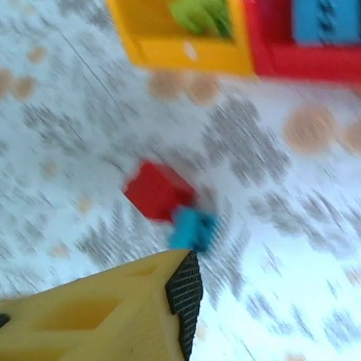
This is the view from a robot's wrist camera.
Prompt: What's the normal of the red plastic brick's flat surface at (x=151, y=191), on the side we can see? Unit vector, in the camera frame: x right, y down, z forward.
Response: [-0.53, -0.18, -0.83]

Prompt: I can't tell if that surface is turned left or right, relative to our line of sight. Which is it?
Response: Left

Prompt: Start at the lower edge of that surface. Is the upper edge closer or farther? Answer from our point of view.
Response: Farther

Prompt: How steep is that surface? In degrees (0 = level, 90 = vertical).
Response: 2 deg

